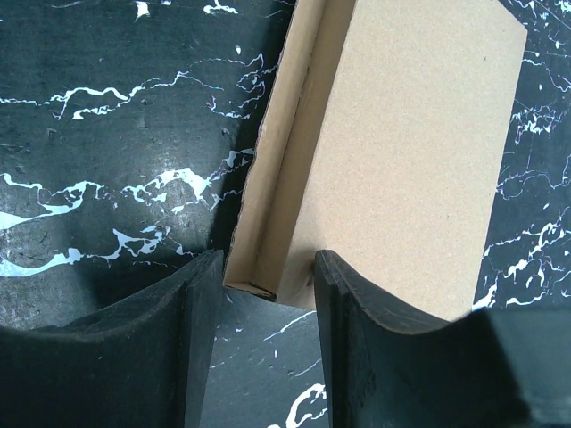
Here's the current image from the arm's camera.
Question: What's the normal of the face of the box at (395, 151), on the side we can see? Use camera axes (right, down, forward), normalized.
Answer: x=0.47, y=0.02, z=-0.88

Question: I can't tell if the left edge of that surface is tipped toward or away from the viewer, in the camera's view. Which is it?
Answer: Toward

